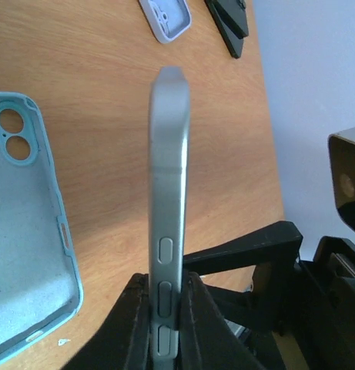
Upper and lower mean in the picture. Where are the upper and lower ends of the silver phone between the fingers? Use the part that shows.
[170, 67] and [163, 368]
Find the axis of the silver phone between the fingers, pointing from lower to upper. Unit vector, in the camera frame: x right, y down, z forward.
x=0.03, y=-0.95, z=-0.31
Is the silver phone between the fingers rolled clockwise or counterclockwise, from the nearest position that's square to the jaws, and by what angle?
1 deg CW.
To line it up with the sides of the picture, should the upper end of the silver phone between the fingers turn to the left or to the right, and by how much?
Turn it 1 deg left.
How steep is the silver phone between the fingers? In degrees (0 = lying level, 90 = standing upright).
17 deg.
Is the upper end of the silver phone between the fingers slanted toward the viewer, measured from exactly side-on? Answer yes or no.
Yes.
